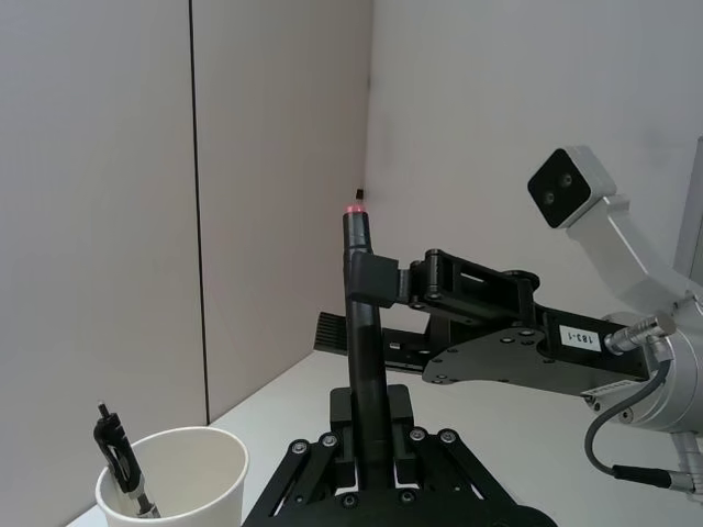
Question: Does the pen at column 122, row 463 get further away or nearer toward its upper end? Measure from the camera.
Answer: nearer

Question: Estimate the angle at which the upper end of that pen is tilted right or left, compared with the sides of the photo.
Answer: left by 25 degrees

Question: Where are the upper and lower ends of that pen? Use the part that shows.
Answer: column 95, row 404 and column 151, row 523

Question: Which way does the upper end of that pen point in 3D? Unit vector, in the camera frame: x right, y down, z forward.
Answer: (-0.31, -0.93, -0.18)

